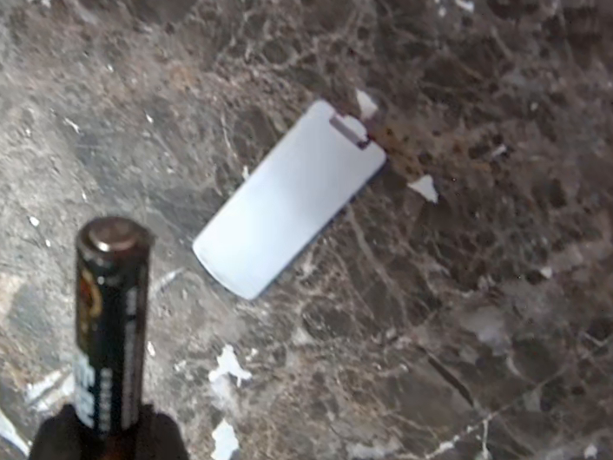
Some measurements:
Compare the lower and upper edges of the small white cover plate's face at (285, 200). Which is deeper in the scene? Lower.
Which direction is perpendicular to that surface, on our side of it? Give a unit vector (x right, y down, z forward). (0.02, 0.33, -0.94)
